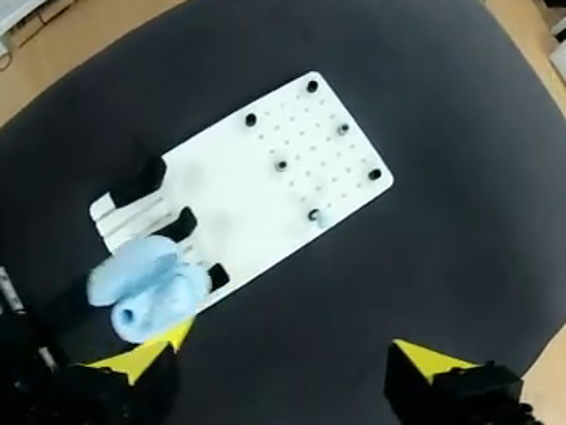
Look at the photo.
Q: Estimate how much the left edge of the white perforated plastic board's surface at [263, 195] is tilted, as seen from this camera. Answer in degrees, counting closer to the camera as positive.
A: 2
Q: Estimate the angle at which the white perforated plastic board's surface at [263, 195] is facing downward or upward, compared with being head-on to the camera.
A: up by 11 degrees
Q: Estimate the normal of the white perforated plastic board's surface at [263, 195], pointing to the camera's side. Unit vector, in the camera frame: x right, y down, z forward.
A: (0.09, -0.14, -0.99)
